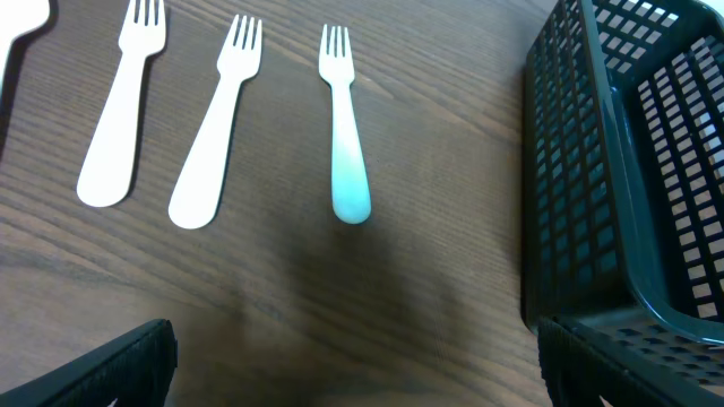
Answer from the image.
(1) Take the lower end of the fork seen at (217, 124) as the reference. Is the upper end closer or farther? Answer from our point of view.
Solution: farther
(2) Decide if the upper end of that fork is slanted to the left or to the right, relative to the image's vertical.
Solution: to the right
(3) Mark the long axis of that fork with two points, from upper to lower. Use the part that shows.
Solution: (249, 16) and (187, 228)
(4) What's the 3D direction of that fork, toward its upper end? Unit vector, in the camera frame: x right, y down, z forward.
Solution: (0.02, -0.86, 0.51)
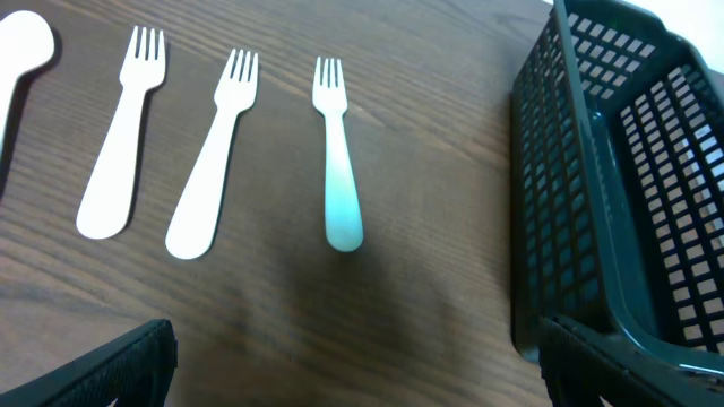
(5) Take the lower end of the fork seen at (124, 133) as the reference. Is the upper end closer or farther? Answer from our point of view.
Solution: farther
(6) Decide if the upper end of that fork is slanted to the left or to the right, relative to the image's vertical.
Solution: to the right
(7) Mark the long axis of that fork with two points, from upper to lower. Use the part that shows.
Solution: (152, 26) and (97, 238)
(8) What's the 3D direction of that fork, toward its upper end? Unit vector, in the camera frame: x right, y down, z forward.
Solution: (-0.14, -0.85, 0.51)
